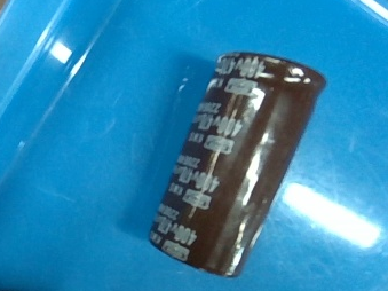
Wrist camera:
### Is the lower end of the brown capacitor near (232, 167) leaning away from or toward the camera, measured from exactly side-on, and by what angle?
Toward the camera by 2°

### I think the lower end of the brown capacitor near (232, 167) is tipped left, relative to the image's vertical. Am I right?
Yes

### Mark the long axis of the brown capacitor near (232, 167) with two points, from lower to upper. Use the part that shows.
(191, 265) and (277, 57)

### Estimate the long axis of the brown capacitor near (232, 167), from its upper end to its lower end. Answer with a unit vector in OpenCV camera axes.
(-0.34, 0.94, -0.06)

